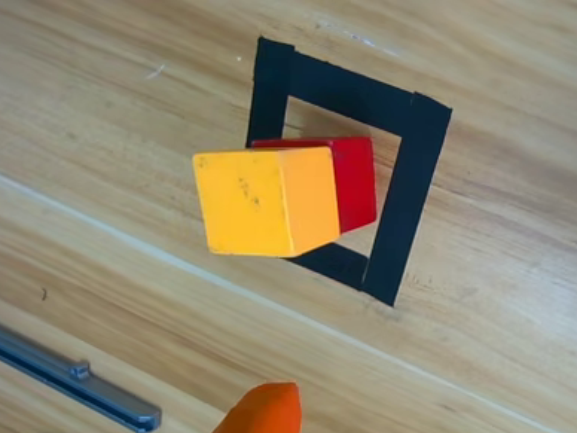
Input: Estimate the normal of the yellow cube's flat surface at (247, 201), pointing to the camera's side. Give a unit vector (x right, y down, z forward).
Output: (-0.55, 0.18, -0.81)
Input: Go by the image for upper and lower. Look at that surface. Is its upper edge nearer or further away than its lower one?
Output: nearer
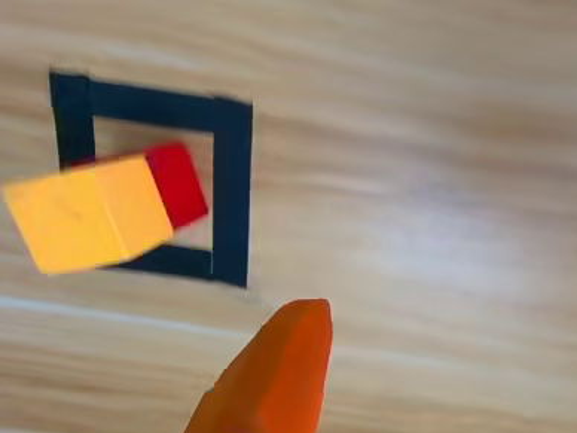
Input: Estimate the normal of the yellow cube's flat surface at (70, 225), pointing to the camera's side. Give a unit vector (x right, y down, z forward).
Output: (-0.31, 0.24, -0.92)
